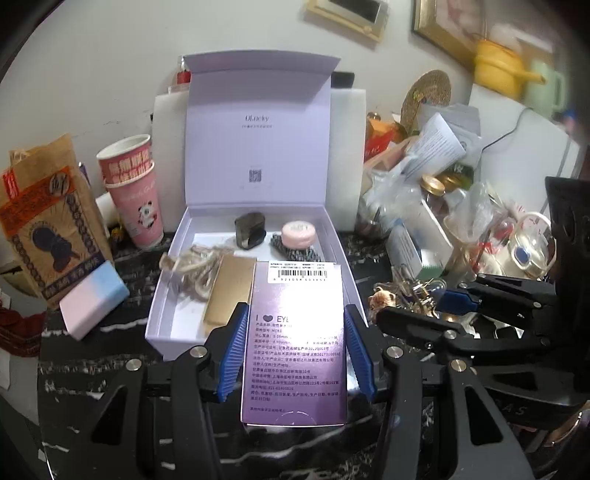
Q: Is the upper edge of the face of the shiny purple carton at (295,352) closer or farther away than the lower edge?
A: farther away
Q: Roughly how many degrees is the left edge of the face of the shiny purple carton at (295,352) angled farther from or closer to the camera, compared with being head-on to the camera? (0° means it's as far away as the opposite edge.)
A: 4 degrees closer
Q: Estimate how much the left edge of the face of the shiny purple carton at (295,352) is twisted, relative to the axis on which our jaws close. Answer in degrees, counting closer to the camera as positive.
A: 2
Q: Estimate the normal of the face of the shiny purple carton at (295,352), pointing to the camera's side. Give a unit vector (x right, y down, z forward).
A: [0.06, -0.60, -0.80]
